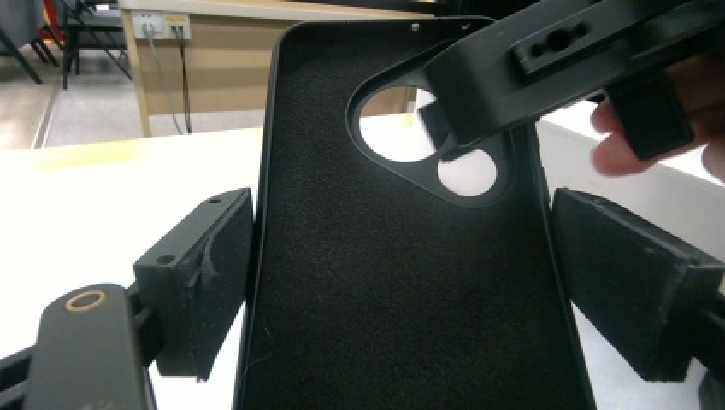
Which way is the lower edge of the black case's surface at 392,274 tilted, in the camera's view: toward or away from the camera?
toward the camera

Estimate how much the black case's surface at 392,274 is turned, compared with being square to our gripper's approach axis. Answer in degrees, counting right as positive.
0

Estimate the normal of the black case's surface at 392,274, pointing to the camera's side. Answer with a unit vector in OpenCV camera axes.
x=0.00, y=-0.41, z=-0.91

